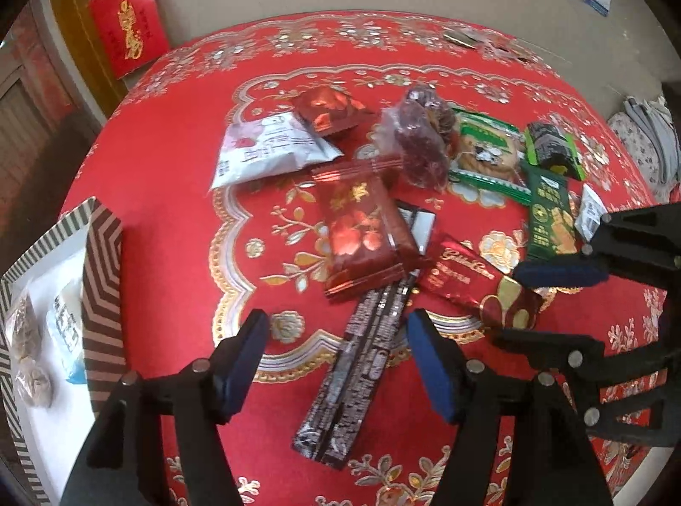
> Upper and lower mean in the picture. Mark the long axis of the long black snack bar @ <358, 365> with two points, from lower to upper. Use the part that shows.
<314, 460> and <396, 266>
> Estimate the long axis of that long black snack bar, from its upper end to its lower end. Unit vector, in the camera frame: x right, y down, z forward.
[-0.38, 0.84, -0.38]
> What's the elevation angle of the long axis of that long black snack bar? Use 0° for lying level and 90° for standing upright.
0°
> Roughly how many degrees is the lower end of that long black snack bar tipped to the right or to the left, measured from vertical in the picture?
to the left by 23°
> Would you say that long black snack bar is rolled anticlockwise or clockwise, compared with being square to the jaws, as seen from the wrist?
clockwise
